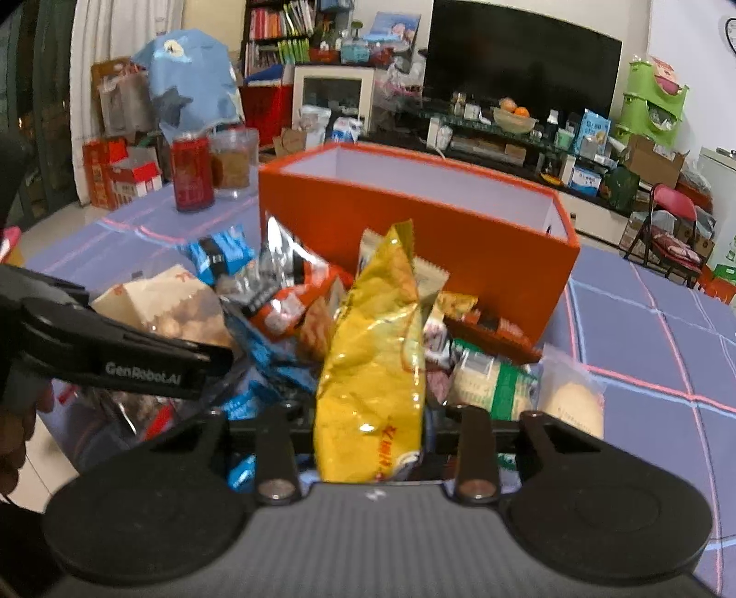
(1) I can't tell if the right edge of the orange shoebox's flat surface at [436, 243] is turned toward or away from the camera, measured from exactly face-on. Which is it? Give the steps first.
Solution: Normal (right, down, forward): x=-0.36, y=0.53, z=-0.77
Result: toward the camera
